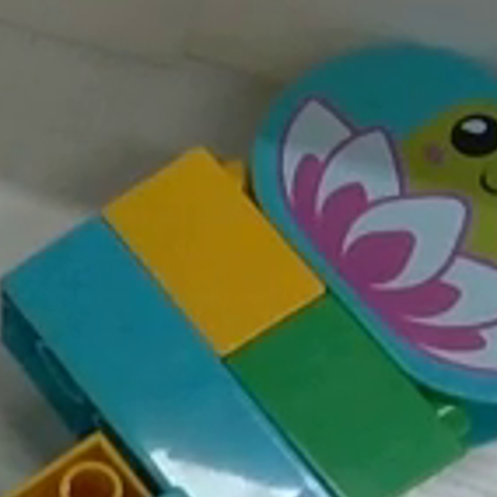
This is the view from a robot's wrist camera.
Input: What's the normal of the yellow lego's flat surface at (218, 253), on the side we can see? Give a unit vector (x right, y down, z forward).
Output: (0.12, -0.36, -0.92)
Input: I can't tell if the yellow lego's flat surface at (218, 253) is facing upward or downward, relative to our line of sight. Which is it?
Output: Up
